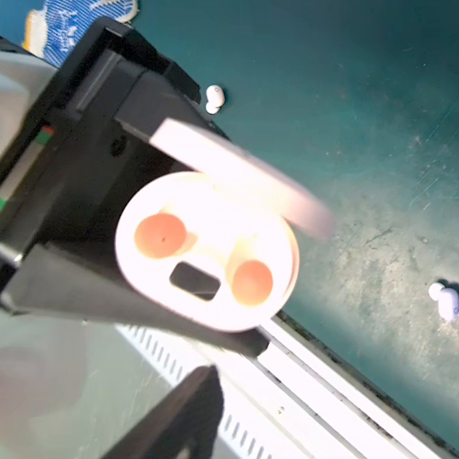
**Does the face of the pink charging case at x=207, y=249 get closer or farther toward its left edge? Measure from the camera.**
Farther

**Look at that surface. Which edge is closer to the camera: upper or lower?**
The upper edge

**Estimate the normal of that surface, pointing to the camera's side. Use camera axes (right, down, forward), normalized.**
x=-0.09, y=0.12, z=-0.99

